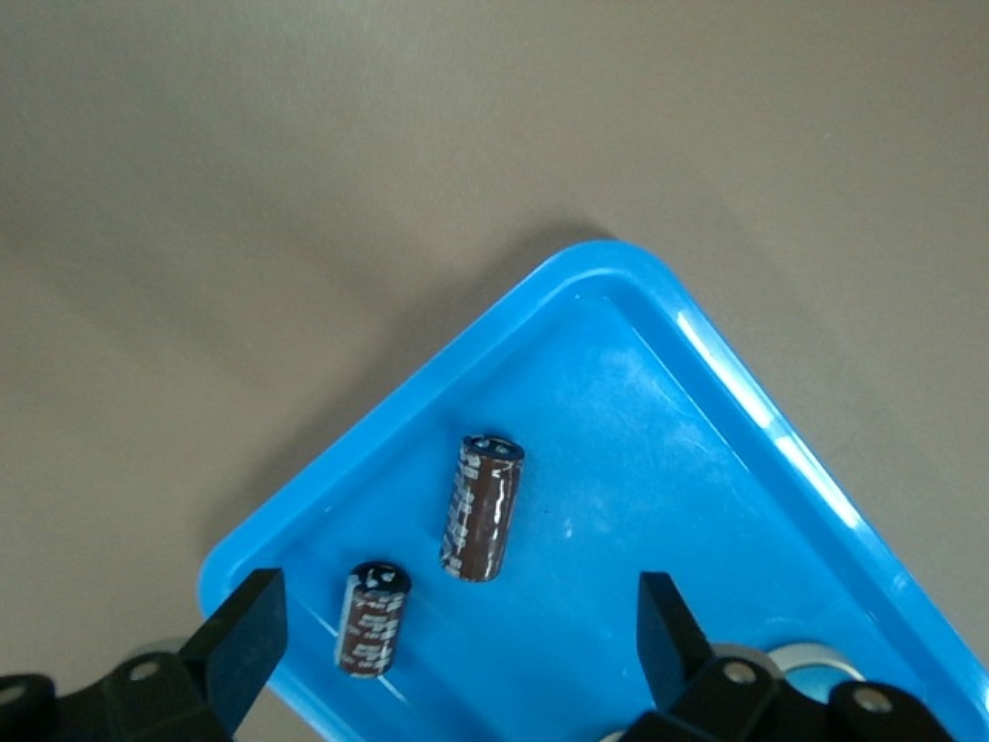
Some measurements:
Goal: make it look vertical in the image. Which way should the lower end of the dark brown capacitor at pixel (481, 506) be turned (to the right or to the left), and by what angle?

turn it 11 degrees to the right

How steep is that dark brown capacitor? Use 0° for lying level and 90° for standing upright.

1 degree

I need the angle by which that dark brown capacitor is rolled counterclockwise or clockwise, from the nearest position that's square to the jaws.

12 degrees clockwise

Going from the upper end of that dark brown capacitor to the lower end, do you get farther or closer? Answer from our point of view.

farther

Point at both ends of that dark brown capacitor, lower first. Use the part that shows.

(467, 580) and (495, 436)

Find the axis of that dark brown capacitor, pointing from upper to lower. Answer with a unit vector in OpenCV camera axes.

(-0.19, 0.97, 0.18)

